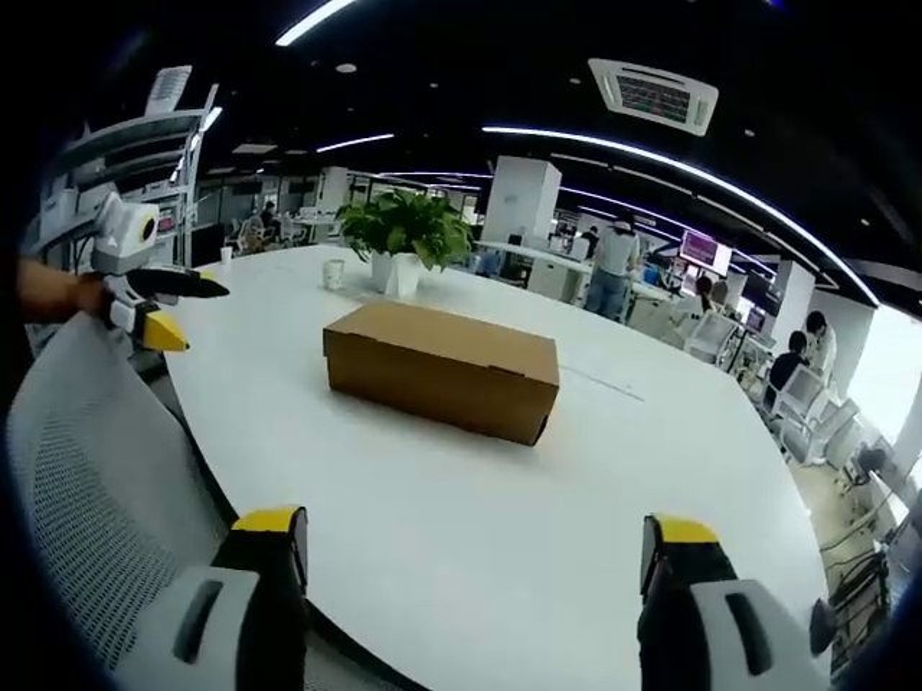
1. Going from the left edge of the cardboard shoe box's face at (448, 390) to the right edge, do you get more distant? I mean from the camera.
no
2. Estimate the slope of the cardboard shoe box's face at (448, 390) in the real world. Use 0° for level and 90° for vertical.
88 degrees
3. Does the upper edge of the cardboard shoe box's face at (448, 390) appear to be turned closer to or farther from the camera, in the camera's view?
closer to the camera
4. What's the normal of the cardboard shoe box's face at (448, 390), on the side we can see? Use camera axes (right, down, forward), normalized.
[-0.25, 0.38, -0.89]
